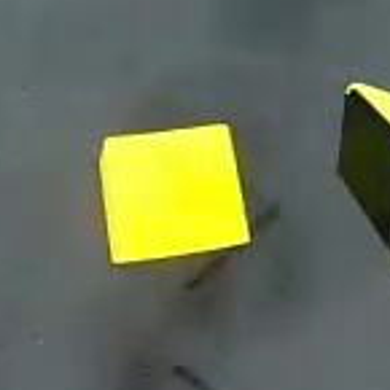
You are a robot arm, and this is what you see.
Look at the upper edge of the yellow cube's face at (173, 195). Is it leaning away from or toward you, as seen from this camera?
Away.

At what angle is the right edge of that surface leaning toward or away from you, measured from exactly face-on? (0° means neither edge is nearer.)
7° away.

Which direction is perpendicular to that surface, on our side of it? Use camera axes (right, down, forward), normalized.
[0.16, -0.15, -0.98]

